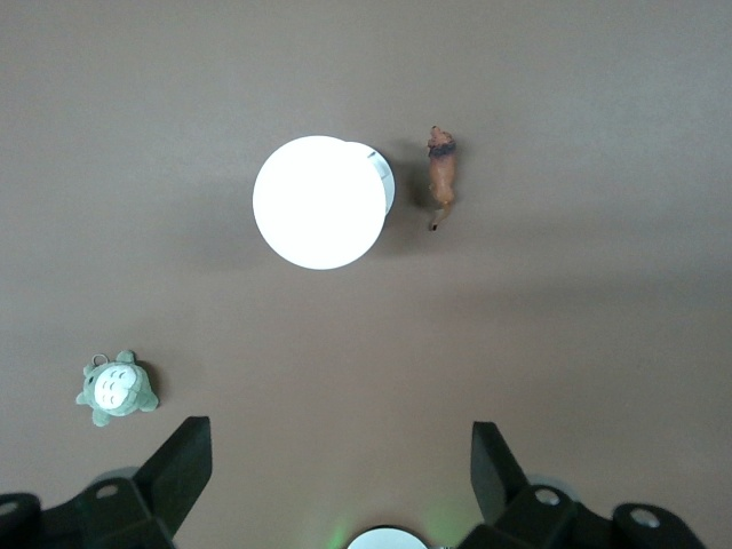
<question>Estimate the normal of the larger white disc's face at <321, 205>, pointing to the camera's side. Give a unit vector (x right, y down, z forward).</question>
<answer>(0.14, 0.09, -0.99)</answer>
